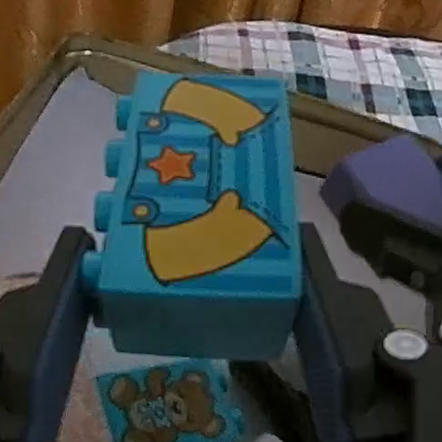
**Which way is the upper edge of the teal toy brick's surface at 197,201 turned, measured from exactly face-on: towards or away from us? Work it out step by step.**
Normal (right, down, forward): (0.06, -0.58, -0.81)
Result: away

